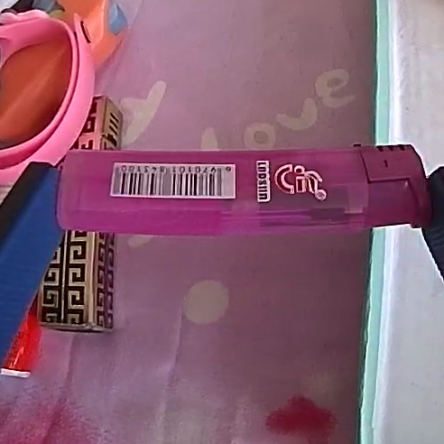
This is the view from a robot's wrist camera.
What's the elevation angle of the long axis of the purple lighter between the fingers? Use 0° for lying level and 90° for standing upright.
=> 11°
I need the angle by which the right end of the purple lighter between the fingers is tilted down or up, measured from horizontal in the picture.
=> 0°
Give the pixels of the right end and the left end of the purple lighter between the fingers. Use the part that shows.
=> x=427, y=186 and x=58, y=188
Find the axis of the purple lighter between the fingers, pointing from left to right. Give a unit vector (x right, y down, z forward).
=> [1.00, 0.00, -0.02]
